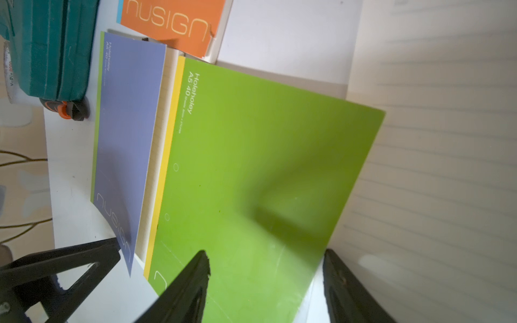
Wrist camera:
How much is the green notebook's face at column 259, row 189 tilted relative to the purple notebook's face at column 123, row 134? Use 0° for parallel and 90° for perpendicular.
5 deg
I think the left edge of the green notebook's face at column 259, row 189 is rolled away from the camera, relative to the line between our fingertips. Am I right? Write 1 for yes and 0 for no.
1
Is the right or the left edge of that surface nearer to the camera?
right
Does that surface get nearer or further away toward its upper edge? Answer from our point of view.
nearer
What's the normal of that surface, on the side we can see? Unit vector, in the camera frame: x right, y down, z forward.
(-0.47, 0.10, -0.88)
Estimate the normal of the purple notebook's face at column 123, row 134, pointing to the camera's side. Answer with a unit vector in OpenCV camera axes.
(-0.53, 0.06, -0.85)
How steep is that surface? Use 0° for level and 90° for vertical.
4 deg
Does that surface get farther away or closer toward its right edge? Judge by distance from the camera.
closer
